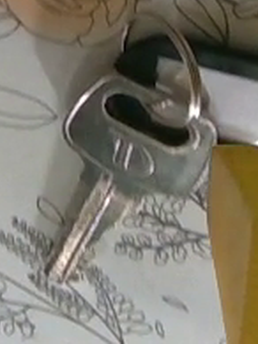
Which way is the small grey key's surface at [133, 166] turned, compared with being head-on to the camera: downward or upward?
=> downward
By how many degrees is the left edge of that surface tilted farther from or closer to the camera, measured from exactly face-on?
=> farther from the camera by 11 degrees
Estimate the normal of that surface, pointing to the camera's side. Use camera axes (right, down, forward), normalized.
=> [-0.14, 0.71, -0.69]
